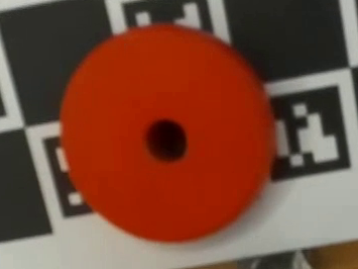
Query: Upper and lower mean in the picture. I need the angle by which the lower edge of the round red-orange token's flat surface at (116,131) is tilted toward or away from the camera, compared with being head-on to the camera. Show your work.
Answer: Normal (right, down, forward): x=-0.22, y=0.11, z=-0.97
Result: away by 7 degrees
